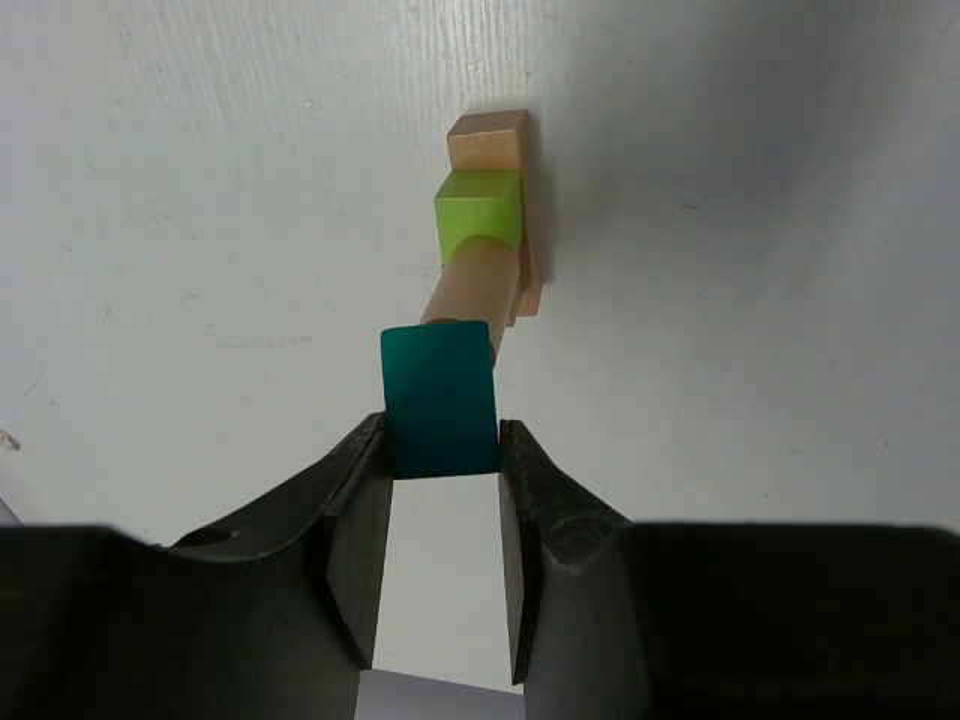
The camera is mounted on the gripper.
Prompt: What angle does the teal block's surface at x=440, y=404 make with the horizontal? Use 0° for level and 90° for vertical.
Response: 39 degrees

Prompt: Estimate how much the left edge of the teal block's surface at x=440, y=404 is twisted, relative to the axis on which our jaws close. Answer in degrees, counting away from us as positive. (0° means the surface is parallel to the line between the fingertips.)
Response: 0

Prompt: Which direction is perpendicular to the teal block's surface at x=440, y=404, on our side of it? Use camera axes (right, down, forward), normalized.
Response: (0.02, 0.01, -1.00)

